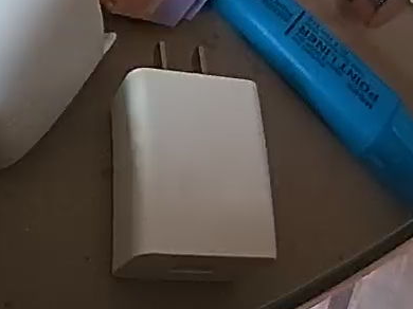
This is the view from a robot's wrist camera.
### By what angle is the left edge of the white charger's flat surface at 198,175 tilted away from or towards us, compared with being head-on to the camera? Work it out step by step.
Normal (right, down, forward): [0.39, -0.41, -0.83]
Result: Towards us by 24 degrees

